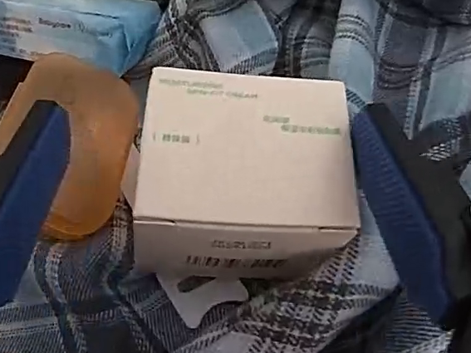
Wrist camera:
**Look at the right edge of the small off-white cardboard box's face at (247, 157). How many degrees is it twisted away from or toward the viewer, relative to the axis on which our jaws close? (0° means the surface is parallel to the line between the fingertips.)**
away by 1°

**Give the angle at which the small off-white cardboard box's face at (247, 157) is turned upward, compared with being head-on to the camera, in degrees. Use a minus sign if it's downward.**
24

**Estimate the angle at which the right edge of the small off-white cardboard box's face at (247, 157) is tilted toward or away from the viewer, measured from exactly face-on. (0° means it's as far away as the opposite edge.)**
away by 6°

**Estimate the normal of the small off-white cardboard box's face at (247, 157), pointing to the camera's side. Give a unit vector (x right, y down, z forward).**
x=0.07, y=-0.36, z=-0.93

